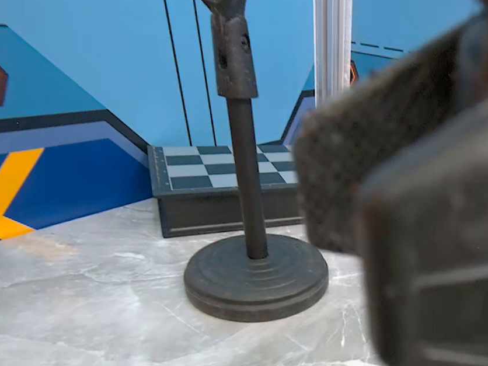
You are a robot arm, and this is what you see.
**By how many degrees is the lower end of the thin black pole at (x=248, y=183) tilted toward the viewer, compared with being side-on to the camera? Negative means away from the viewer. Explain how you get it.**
Ends: lower (x=257, y=259); upper (x=238, y=97)
Axis, upper to lower (right, down, forward): x=0.07, y=0.96, z=0.28
Result: -17

